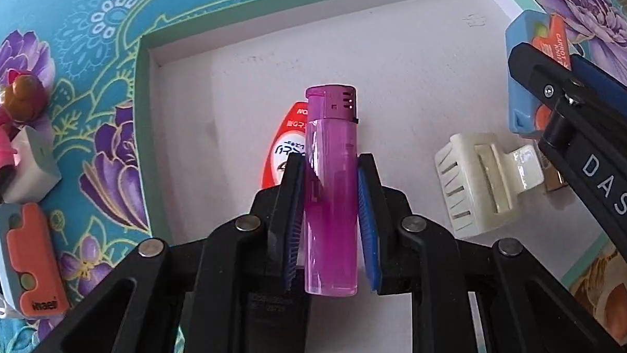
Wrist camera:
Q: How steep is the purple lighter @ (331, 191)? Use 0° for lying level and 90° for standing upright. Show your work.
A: Ends: lower (329, 296); upper (332, 84)
Axis, upper to lower (right, down, forward): [-0.02, 1.00, -0.08]
Up: [0.03, -0.25, -0.97]
Result: 10 deg
